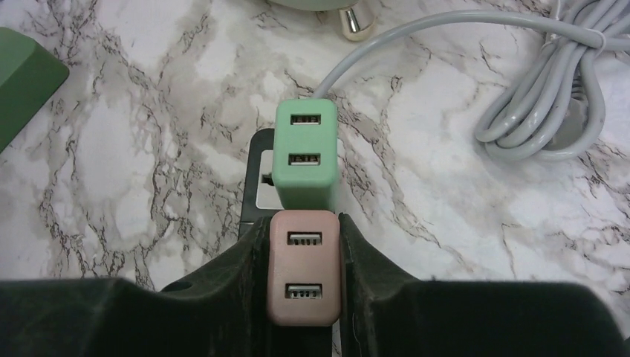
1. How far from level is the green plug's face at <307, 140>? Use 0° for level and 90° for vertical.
3°
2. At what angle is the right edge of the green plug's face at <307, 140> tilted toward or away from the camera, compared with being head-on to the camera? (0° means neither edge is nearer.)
Toward the camera by 4°
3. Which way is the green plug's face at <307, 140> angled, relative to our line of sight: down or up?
Up
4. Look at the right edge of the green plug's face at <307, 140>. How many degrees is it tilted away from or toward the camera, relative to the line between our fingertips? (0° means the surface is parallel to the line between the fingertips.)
Toward the camera by 2°
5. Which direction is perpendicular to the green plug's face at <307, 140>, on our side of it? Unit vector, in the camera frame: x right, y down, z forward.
x=-0.04, y=-0.31, z=-0.95
